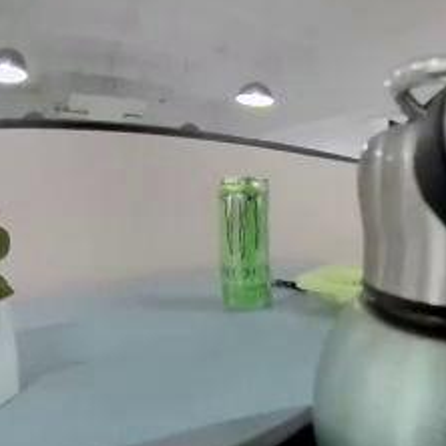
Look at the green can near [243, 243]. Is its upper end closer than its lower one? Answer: yes
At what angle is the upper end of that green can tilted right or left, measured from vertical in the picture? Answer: left by 2 deg
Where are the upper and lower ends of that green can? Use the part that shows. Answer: [244, 177] and [247, 308]
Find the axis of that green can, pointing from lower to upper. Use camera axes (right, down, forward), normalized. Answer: x=-0.02, y=-1.00, z=-0.08
